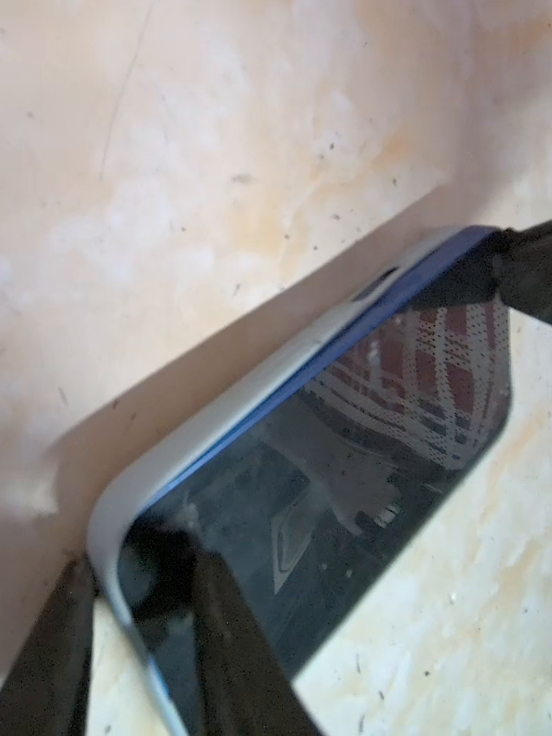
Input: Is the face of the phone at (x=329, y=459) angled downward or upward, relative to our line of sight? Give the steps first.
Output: Normal (right, down, forward): [0.66, 0.13, -0.74]
Result: Down
